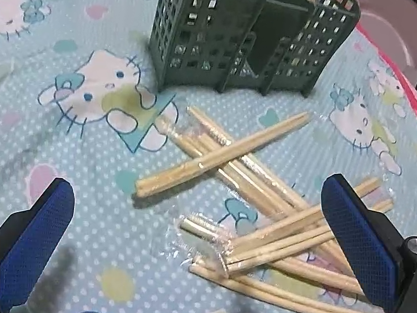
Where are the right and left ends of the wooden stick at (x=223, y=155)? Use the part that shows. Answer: (x=309, y=114) and (x=135, y=192)
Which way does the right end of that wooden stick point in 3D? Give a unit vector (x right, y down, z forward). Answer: x=0.72, y=-0.30, z=0.63
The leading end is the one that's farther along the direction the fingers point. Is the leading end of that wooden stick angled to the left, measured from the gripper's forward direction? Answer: No.
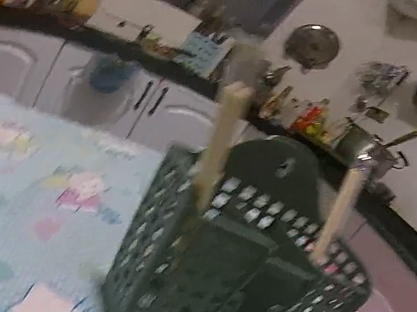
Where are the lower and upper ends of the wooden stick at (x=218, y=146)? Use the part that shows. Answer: (x=196, y=211) and (x=241, y=82)
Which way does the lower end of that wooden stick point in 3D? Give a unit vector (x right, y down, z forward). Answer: x=-0.23, y=0.76, z=0.60
